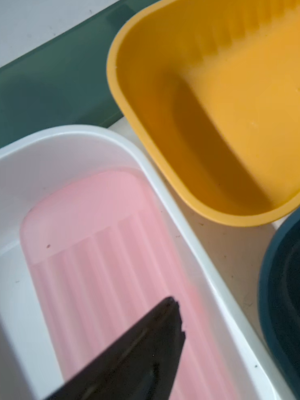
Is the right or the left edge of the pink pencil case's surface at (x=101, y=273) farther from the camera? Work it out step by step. Normal (right, down, forward): x=-0.33, y=-0.16, z=-0.93
Result: Left
